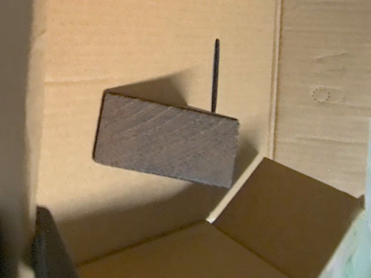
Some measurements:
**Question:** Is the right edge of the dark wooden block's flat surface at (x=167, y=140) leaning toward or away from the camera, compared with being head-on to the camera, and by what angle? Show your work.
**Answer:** Normal (right, down, forward): x=0.59, y=0.15, z=-0.79
Result: away from the camera by 35 degrees

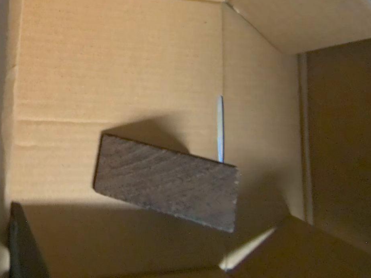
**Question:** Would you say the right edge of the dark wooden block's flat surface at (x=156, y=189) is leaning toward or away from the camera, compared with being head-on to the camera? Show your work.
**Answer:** Normal (right, down, forward): x=0.49, y=0.09, z=-0.87
Result: away from the camera

